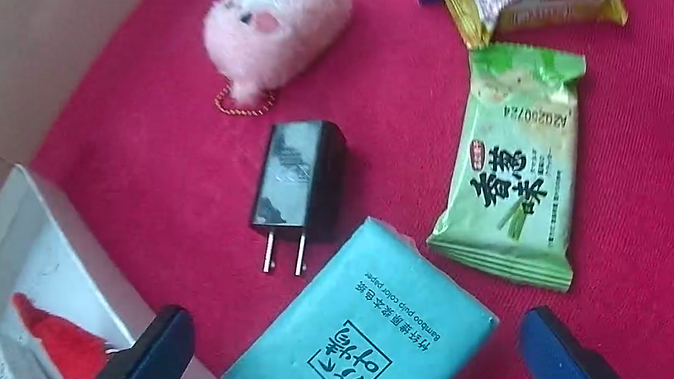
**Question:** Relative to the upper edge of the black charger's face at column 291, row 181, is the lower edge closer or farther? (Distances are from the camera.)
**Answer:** Closer.

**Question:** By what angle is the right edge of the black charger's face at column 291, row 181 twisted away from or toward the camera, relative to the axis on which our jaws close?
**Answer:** Toward by 16 degrees.

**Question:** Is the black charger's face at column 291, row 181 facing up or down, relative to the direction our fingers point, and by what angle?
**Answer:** Up by 38 degrees.

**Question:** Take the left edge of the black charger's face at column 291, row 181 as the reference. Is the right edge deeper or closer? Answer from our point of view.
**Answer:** Closer.

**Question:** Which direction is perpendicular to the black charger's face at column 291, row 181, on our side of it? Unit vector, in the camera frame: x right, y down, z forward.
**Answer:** [-0.30, -0.38, -0.87]

